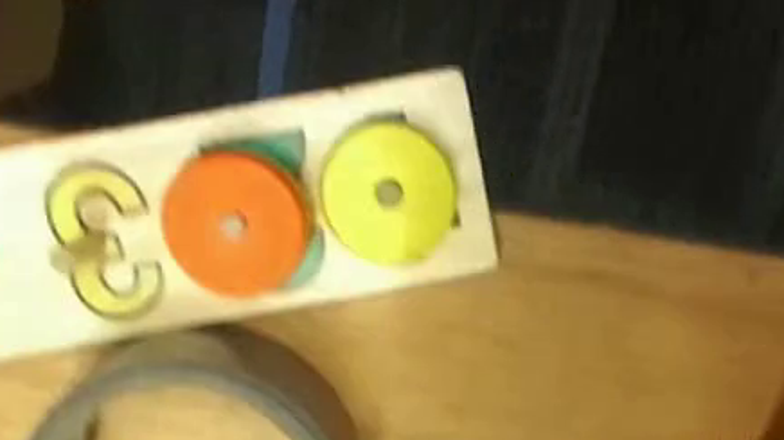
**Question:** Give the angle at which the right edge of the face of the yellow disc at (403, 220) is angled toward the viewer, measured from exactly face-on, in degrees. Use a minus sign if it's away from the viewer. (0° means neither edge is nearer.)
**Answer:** 1

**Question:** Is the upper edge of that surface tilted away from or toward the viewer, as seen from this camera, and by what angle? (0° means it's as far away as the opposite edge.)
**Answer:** 7° toward

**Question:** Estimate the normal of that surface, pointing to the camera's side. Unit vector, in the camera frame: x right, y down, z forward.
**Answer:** x=-0.03, y=0.12, z=-0.99

